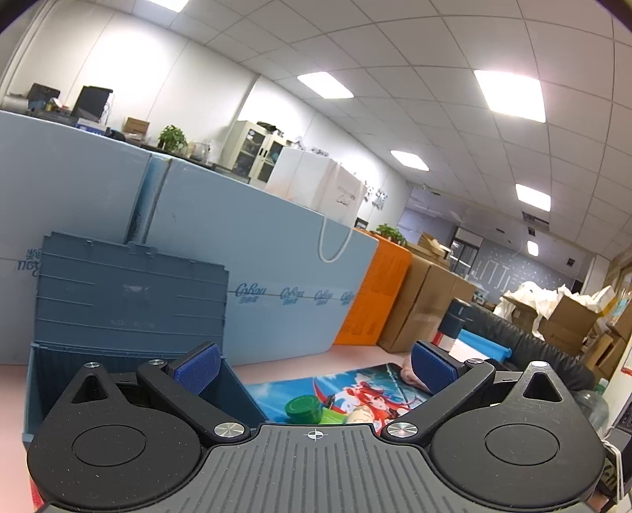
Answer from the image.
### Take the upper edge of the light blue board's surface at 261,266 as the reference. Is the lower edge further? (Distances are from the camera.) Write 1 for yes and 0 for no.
1

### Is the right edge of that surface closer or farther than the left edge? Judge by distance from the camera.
Farther

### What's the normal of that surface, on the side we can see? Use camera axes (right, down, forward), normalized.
[0.70, 0.37, -0.62]

